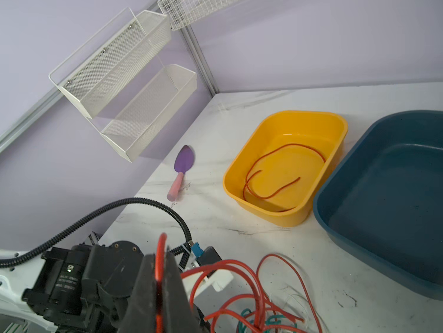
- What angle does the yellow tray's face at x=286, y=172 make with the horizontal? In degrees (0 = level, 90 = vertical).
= 0°.
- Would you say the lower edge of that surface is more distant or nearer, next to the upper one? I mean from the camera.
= Nearer.
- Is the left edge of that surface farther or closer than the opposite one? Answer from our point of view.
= Farther.
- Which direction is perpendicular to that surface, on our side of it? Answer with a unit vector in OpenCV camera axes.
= (-0.37, -0.62, -0.70)
